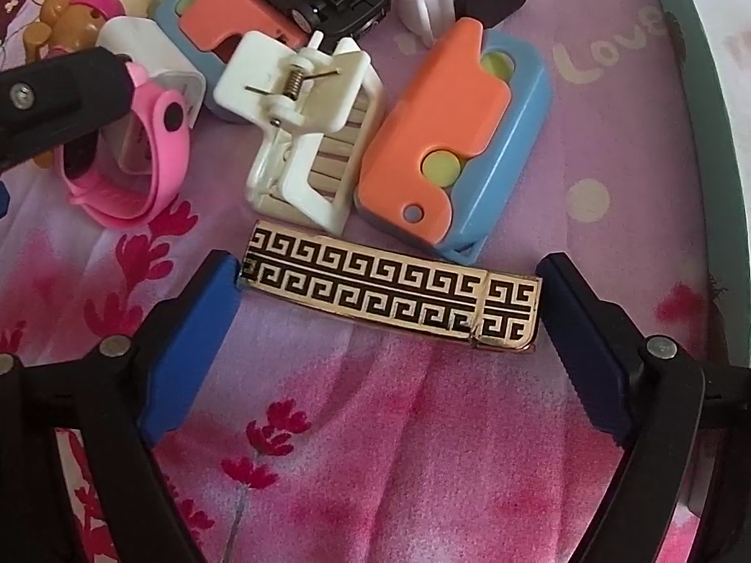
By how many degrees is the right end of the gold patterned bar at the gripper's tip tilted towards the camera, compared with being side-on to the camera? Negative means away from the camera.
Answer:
11
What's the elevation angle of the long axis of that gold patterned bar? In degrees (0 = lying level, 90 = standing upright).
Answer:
3°
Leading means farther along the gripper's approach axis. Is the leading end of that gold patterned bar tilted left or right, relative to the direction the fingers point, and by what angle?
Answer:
73° left
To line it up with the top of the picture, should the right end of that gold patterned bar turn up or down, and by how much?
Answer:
Turn it 14° up
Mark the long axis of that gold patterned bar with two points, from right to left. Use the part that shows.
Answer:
(537, 322) and (246, 248)
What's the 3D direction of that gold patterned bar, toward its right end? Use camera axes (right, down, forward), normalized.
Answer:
(0.95, 0.25, -0.20)
